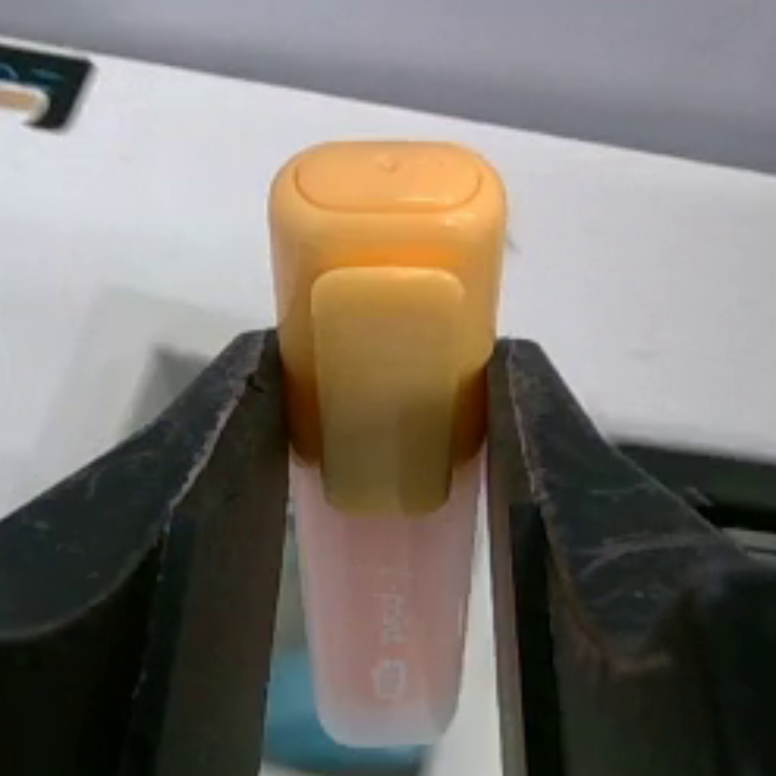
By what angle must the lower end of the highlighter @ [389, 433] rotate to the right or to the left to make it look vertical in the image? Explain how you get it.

Ends: lower [387, 745]; upper [391, 142]
Result: 0 deg

